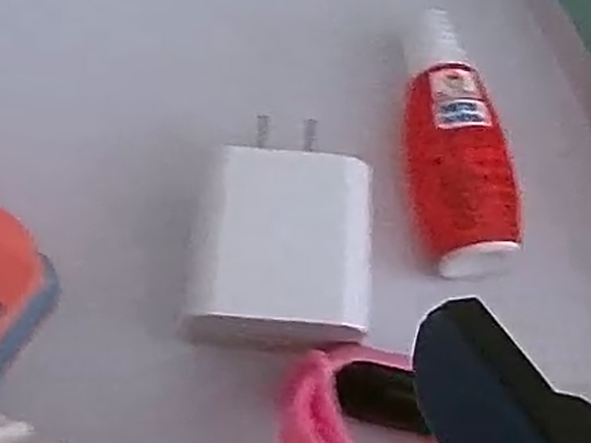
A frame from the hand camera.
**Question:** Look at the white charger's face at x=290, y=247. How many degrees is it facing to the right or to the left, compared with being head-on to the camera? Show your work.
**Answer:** Normal (right, down, forward): (0.13, -0.39, -0.91)
Result: right by 8°

